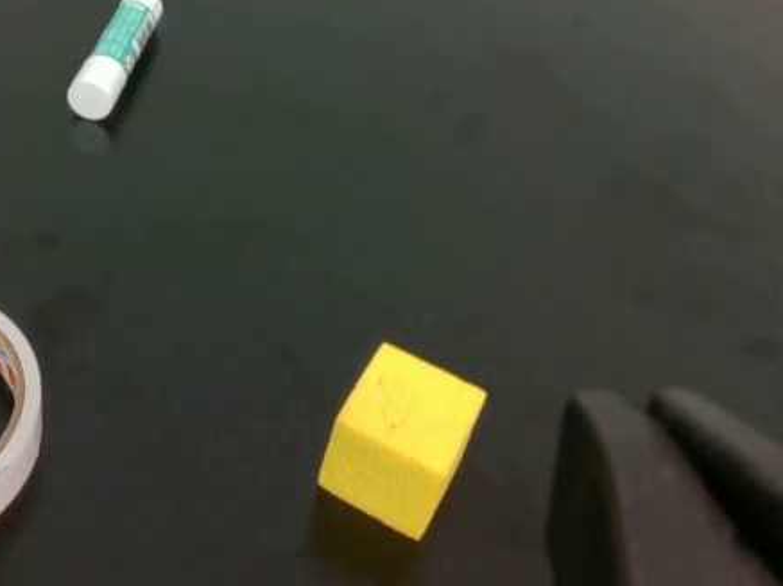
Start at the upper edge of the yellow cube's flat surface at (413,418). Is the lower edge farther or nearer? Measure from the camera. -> Nearer
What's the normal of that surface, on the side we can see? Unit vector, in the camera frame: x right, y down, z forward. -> (0.23, -0.67, -0.70)
